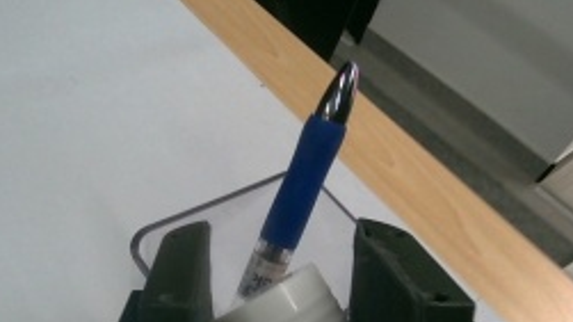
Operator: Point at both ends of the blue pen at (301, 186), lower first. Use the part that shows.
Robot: (251, 302) and (353, 63)
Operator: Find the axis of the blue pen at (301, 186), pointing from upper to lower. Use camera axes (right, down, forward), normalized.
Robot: (-0.37, 0.91, 0.16)
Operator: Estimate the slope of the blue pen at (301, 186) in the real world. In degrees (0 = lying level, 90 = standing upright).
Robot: 59 degrees
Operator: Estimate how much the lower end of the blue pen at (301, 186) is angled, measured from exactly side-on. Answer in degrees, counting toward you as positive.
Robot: -12
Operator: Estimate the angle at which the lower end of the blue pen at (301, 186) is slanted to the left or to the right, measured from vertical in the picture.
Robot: left by 23 degrees
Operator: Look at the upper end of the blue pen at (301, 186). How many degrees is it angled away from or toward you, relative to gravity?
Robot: away by 31 degrees
